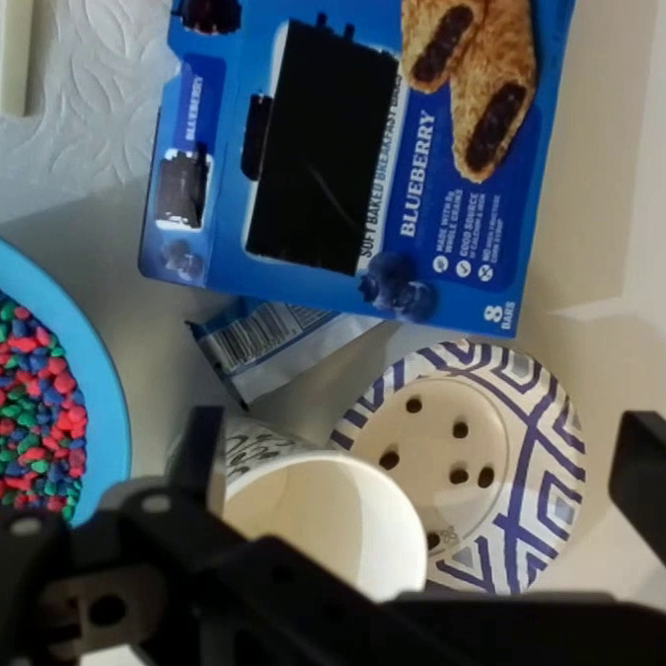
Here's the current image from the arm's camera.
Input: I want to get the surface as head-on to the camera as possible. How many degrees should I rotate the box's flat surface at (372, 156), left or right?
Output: Turn it left by 26 deg
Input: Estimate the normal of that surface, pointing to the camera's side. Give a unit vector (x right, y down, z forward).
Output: (0.39, 0.09, -0.92)
